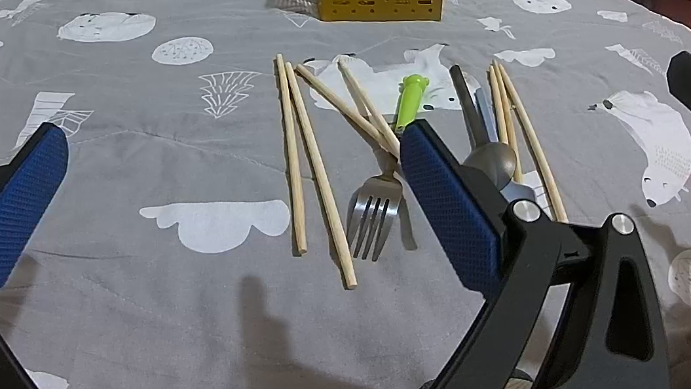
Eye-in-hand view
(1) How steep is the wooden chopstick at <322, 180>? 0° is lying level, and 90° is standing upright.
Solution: 0°
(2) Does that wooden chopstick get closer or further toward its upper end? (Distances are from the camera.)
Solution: Further
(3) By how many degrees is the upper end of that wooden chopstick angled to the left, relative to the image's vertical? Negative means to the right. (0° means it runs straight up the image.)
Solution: 16
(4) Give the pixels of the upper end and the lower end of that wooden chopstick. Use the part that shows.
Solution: <288, 71> and <353, 288>
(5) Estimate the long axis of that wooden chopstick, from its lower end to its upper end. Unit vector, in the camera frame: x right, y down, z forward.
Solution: x=-0.26, y=-0.71, z=0.65
